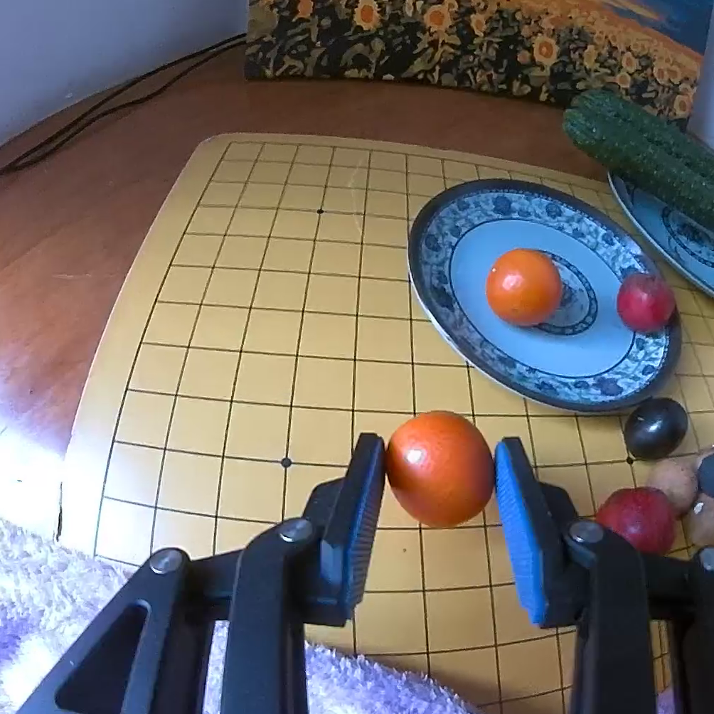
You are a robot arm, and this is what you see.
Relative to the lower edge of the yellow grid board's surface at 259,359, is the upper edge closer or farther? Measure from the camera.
Farther.

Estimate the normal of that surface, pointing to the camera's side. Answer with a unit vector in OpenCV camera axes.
(0.06, -0.52, -0.85)

